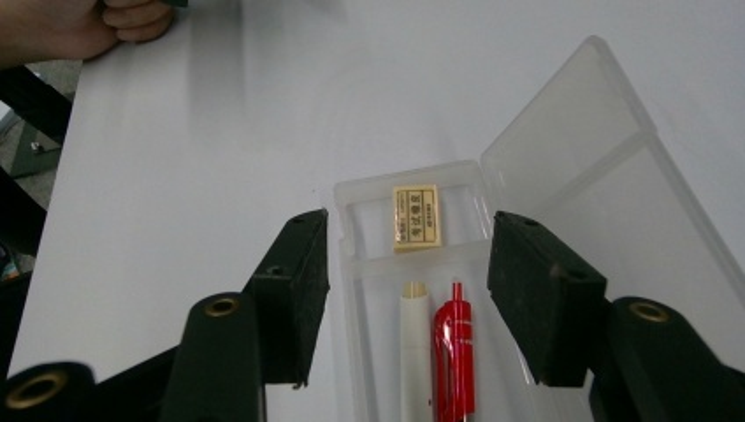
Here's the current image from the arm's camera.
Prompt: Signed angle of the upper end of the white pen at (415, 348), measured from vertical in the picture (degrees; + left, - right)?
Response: 1

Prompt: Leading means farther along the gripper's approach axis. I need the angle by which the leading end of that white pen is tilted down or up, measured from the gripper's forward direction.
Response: 51 degrees up

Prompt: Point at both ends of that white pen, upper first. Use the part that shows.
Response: (414, 282) and (417, 421)

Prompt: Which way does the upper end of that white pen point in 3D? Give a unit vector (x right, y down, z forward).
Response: (0.02, -0.93, 0.37)

